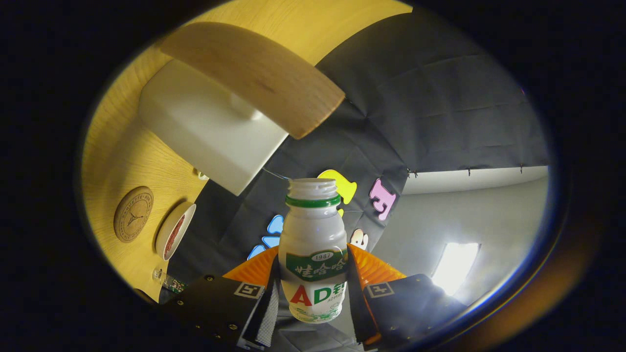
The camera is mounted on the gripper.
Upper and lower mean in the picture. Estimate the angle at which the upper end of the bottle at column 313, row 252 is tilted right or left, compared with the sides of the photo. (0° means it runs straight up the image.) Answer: right by 4°
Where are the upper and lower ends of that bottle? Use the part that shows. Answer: column 317, row 178 and column 308, row 323
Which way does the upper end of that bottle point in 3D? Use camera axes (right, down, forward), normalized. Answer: (0.06, -1.00, 0.08)
